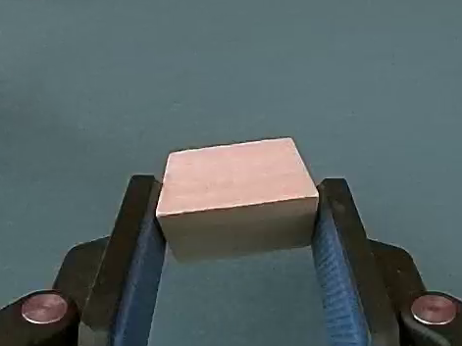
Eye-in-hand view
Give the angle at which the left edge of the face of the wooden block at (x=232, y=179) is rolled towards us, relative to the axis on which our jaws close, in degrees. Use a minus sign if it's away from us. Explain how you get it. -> Normal (right, down, forward): x=-0.11, y=-0.86, z=-0.50
Line between the fingertips: x=1.00, y=0.00, z=0.00
Result: -7
